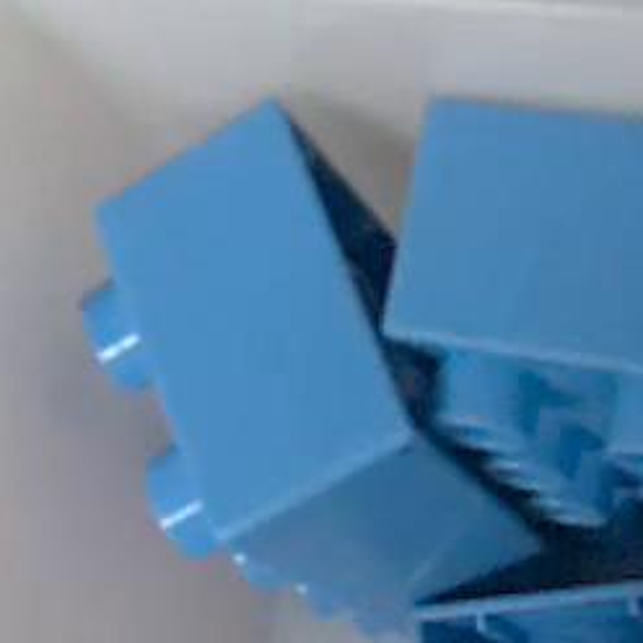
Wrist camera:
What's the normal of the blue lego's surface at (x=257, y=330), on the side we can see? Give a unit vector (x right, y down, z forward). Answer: x=-0.38, y=-0.27, z=-0.88
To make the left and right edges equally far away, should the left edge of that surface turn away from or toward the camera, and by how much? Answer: Turn it 25° toward the camera
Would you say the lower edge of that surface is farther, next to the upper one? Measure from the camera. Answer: No
